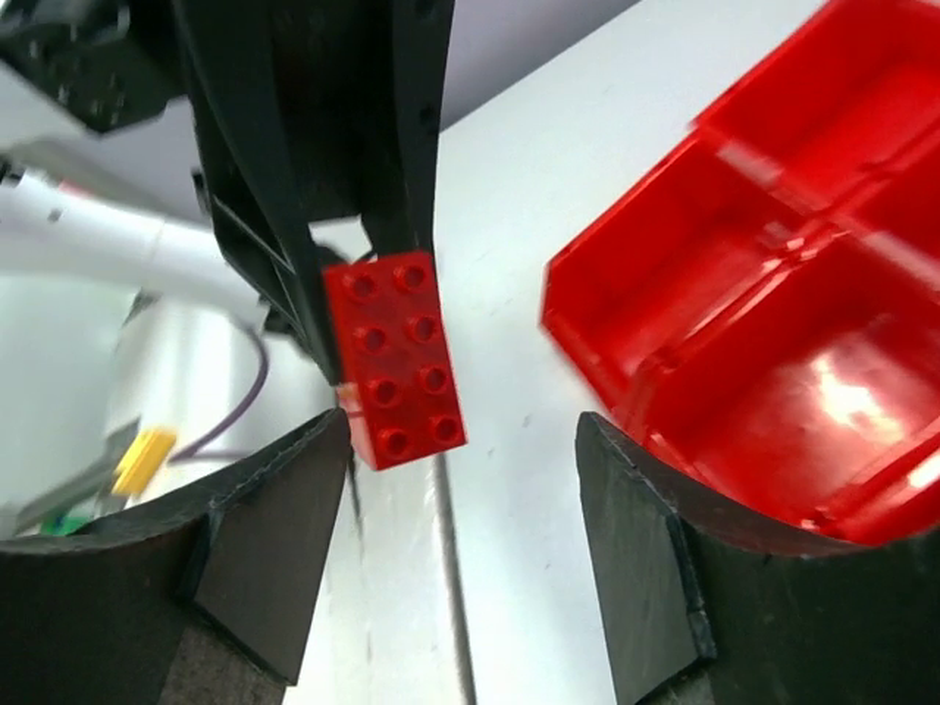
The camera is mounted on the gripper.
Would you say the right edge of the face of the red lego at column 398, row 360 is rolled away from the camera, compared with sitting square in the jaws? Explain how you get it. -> Normal (right, down, forward): (0.30, -0.01, -0.95)
Line between the fingertips: (1.00, 0.00, -0.03)
Result: yes
